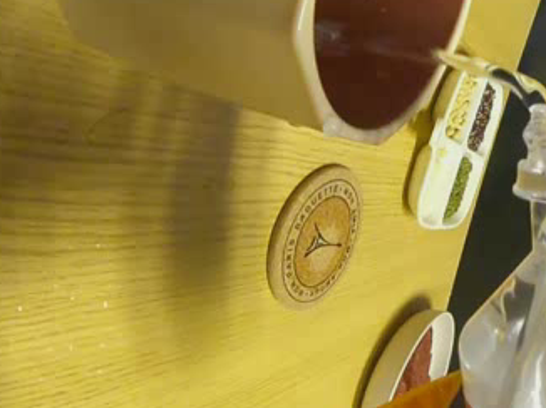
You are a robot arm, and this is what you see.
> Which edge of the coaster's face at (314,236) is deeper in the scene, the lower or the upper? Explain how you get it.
Normal (right, down, forward): (0.74, 0.25, -0.62)
Result: lower
